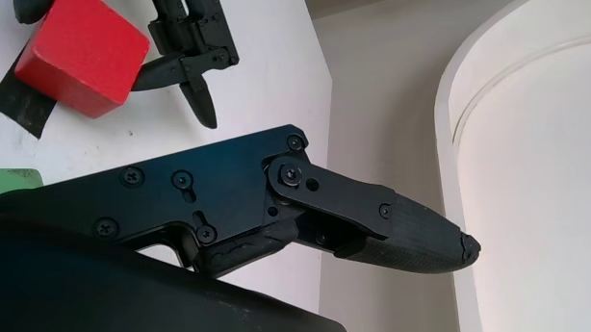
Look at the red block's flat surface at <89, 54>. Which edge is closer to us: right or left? left
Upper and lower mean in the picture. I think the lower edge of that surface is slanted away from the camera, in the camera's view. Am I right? no
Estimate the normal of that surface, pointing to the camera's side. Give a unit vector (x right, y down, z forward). [0.81, -0.09, -0.58]
